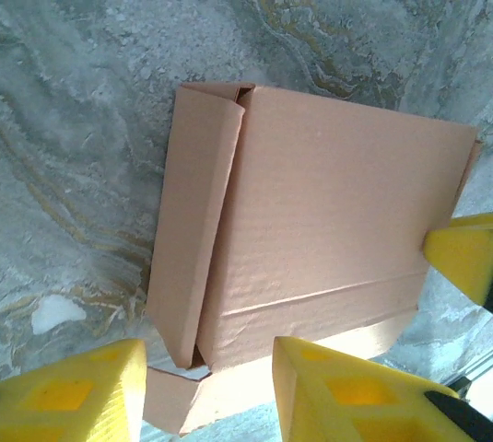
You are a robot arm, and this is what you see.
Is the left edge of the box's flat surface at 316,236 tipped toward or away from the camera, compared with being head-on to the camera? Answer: Toward
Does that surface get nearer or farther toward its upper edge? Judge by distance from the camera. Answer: Nearer
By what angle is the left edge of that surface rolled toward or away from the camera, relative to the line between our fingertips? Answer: Toward by 31°
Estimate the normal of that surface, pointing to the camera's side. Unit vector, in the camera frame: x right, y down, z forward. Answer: x=0.60, y=0.32, z=-0.73
